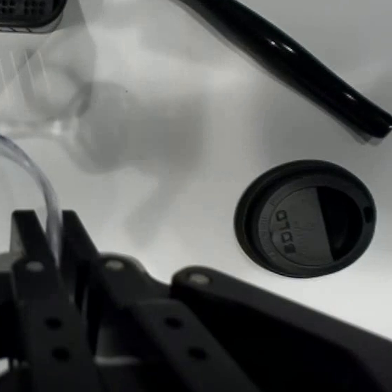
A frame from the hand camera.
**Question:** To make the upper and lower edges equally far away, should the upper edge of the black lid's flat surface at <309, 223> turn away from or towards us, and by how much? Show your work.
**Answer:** Normal (right, down, forward): x=0.20, y=0.21, z=-0.96
Result: Turn it 16° away from us.

